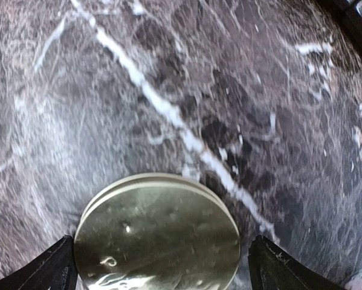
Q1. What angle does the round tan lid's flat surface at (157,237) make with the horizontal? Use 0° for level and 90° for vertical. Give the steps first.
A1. Normal (right, down, forward): (0.10, 0.02, -0.99)
Up: (0.14, 0.02, -0.99)
Result: 2°

